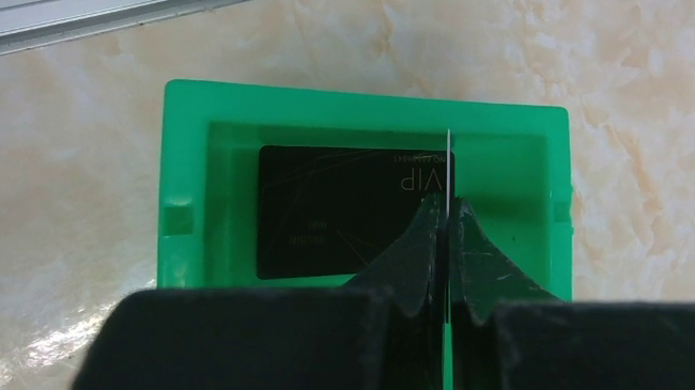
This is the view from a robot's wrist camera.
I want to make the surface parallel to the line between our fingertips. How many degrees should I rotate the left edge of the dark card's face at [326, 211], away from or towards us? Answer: turn it away from us by 20 degrees
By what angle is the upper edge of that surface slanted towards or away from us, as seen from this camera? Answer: towards by 5 degrees
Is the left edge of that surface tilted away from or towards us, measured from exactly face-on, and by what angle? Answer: towards by 5 degrees
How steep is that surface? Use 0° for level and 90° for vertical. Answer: 3 degrees
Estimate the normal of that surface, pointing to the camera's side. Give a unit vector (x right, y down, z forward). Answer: (0.13, 0.05, -0.99)
